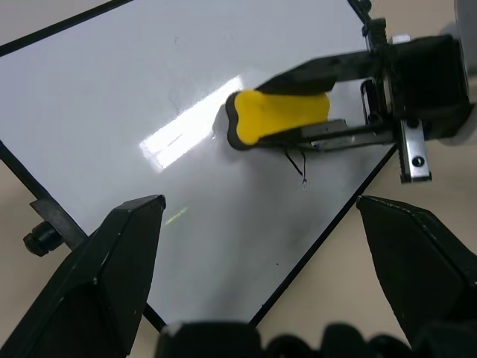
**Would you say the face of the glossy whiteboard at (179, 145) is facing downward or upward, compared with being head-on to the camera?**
up

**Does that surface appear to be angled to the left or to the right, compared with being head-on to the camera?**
right

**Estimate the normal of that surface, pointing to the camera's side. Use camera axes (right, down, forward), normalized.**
x=0.39, y=-0.18, z=-0.90

